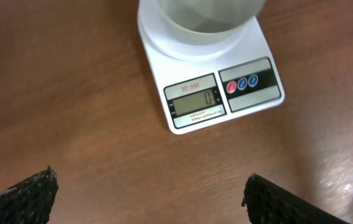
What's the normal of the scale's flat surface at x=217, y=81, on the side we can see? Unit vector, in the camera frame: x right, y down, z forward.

[0.09, -0.08, -0.99]

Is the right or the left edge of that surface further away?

The right edge.

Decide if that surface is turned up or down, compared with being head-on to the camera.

Up.

